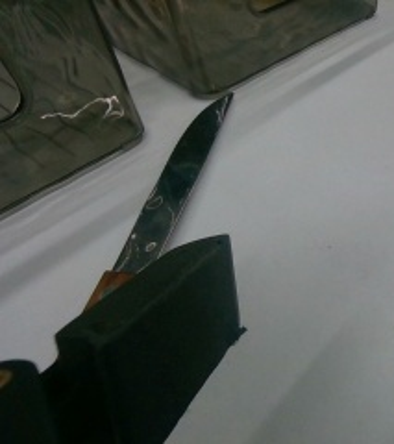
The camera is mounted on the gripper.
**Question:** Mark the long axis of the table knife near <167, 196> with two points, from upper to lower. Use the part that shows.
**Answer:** <226, 90> and <103, 313>

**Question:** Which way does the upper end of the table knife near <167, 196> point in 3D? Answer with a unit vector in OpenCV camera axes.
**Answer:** x=0.31, y=-0.75, z=0.58

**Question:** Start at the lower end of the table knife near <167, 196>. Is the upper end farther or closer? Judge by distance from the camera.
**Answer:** farther

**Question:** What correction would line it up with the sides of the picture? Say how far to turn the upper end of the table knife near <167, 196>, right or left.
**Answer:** turn it left by 29°

